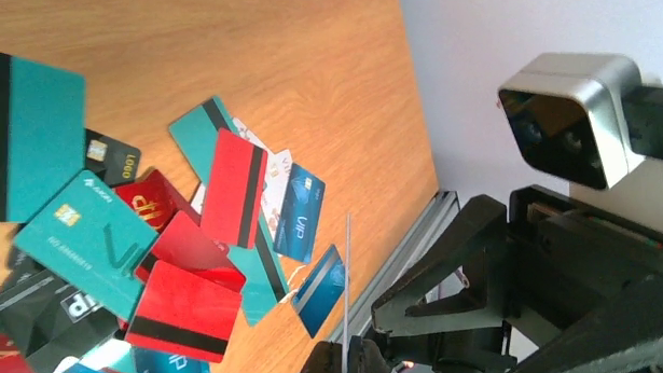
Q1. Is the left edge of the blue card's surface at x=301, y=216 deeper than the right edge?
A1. no

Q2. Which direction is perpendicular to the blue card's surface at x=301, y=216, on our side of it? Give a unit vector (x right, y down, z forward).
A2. [0.81, -0.05, -0.58]

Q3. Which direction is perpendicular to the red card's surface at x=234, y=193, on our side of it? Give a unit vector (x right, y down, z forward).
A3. [0.81, -0.07, -0.58]

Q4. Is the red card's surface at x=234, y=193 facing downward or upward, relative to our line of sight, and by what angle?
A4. 5 degrees upward

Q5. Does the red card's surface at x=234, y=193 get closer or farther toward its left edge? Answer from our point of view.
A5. closer

